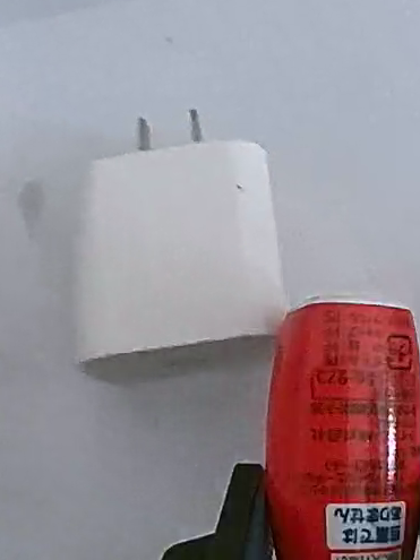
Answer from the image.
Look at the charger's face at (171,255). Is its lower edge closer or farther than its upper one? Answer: Closer.
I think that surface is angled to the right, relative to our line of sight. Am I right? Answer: Nope.
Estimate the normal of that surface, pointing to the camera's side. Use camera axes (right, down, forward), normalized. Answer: x=-0.12, y=-0.32, z=-0.94
